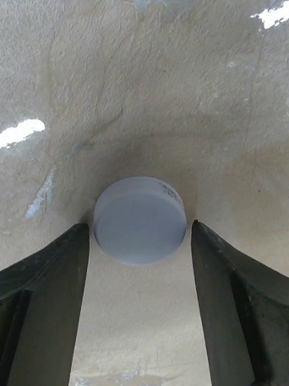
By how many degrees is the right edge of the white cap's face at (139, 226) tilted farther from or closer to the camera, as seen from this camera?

4 degrees farther from the camera

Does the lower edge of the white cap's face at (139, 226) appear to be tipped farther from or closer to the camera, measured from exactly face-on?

farther from the camera

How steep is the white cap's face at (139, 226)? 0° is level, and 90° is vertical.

3 degrees

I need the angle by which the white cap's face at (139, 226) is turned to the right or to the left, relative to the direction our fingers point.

4 degrees to the right

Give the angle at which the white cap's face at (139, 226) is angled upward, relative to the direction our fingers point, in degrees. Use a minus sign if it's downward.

24

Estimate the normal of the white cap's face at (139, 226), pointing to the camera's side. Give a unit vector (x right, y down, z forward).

x=0.07, y=0.46, z=-0.89

